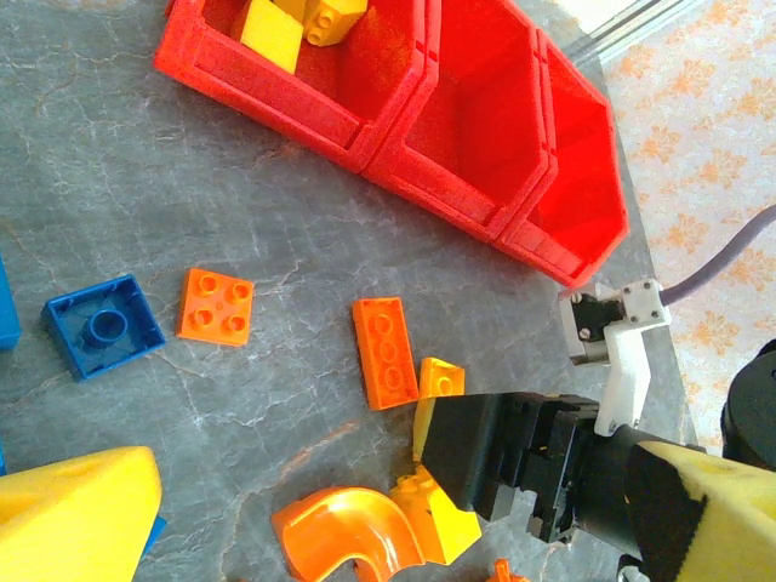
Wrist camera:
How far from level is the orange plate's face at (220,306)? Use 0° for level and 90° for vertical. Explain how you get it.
Normal (right, down, forward): [0.59, -0.22, -0.78]
Up: [0.65, -0.25, -0.72]
Result: 5 degrees.
